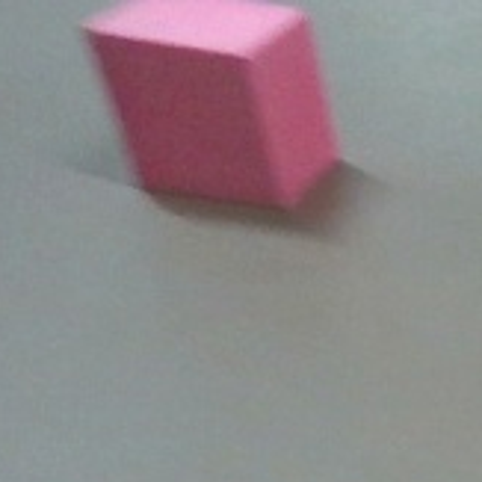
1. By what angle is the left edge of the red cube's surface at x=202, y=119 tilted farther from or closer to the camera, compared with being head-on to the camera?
farther from the camera by 29°
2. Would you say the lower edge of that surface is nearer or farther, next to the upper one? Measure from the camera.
farther
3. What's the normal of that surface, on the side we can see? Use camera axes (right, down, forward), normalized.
x=-0.44, y=0.41, z=-0.80
